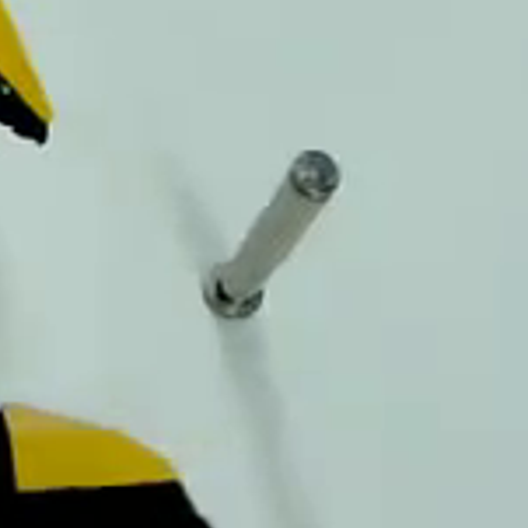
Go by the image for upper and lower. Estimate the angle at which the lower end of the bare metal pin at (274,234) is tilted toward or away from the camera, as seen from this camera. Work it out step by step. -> Ends: lower (216,312); upper (329,154)
Axis, upper to lower (right, down, forward): (-0.36, 0.47, 0.81)
Result: 53 degrees away from the camera
